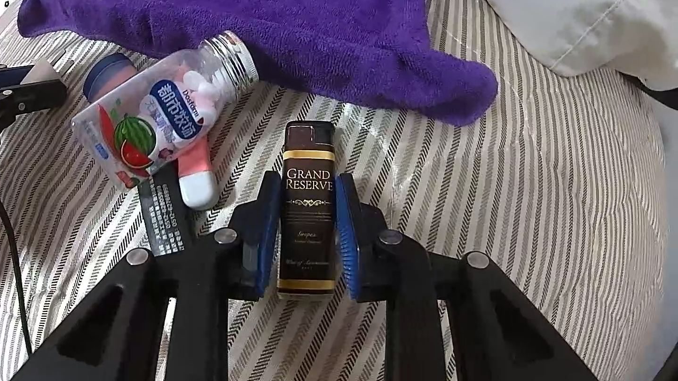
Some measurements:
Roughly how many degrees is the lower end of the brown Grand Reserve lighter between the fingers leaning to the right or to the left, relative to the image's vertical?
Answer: 0°
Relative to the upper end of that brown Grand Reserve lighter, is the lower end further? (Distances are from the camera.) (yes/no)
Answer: no
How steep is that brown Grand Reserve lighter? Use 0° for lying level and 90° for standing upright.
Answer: 2°
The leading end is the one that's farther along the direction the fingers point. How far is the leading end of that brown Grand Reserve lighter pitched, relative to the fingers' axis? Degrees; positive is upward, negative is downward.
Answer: 45
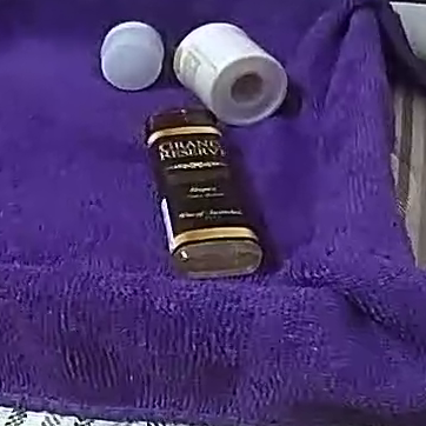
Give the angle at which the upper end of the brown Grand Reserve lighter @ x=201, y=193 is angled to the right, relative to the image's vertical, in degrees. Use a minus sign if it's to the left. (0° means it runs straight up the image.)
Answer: -15
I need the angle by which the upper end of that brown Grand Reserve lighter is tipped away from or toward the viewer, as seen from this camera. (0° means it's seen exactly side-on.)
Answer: away by 55°
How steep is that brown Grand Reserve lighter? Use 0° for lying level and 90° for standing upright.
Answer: 2°
